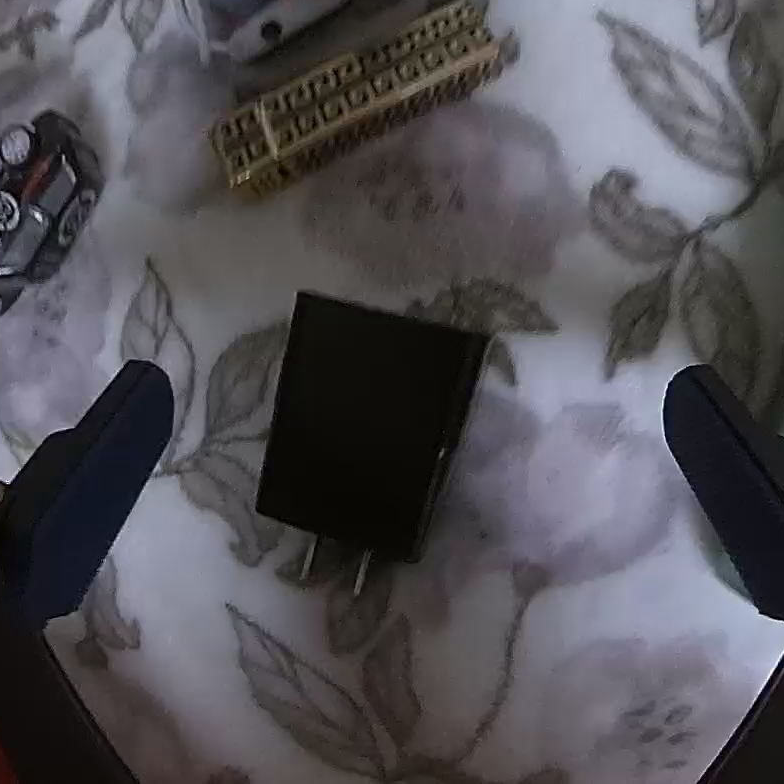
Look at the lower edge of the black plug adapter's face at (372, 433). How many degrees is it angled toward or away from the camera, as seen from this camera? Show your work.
Normal (right, down, forward): [-0.22, 0.05, -0.97]
Result: away from the camera by 7 degrees
